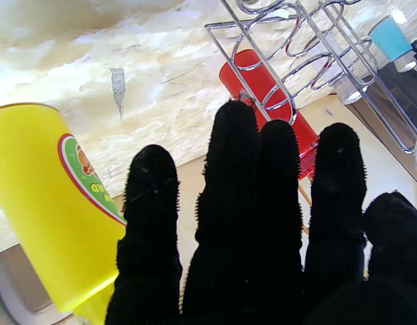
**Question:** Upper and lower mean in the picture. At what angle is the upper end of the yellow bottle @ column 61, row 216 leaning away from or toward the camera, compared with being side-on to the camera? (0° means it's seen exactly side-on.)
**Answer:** away by 20 degrees

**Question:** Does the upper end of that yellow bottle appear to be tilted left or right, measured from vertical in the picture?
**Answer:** left

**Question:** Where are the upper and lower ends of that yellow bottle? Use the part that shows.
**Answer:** column 23, row 103 and column 101, row 324

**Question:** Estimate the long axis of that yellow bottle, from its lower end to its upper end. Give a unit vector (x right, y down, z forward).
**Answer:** (-0.41, -0.86, 0.30)

